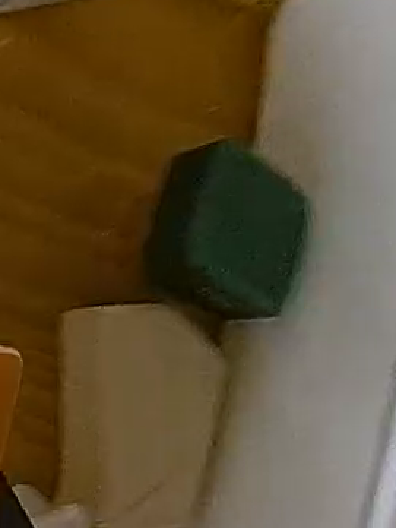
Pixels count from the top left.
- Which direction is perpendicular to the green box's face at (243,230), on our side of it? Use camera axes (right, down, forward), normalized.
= (0.60, -0.06, -0.80)
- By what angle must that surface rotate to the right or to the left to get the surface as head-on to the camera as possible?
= Turn it 40° left
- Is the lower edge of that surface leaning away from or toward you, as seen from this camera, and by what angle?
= 7° toward
